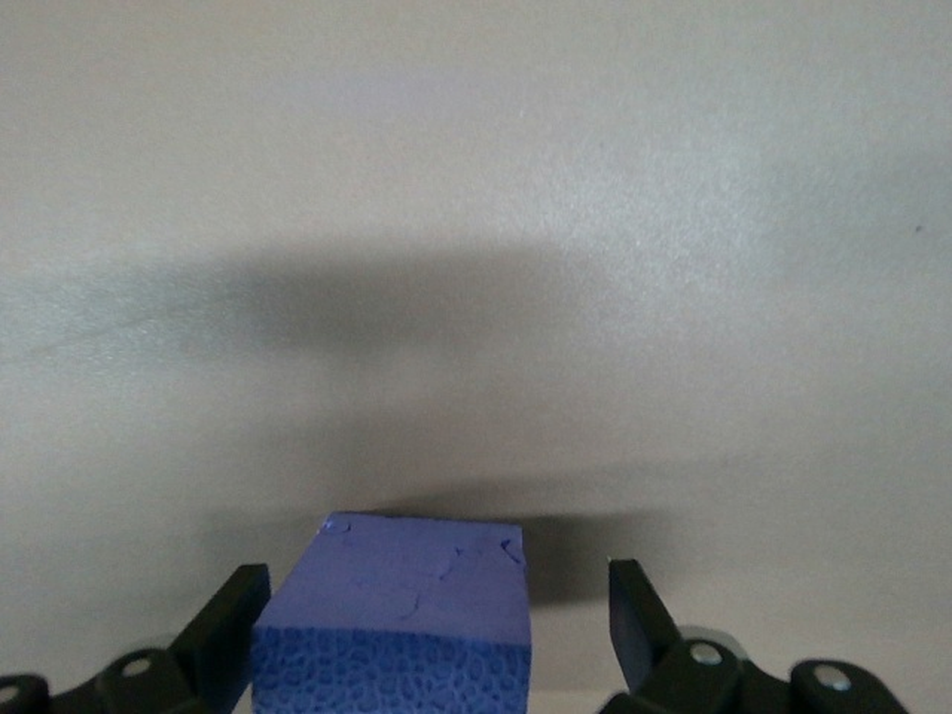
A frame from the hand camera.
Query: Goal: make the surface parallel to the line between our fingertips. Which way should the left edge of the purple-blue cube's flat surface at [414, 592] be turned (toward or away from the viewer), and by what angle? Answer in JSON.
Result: {"turn": "away", "degrees": 4}
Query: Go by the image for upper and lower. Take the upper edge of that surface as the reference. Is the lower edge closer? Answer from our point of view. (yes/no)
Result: yes
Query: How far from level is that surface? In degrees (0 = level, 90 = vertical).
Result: 90°
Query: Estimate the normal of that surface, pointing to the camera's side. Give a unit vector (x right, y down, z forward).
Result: (0.06, -0.99, -0.14)
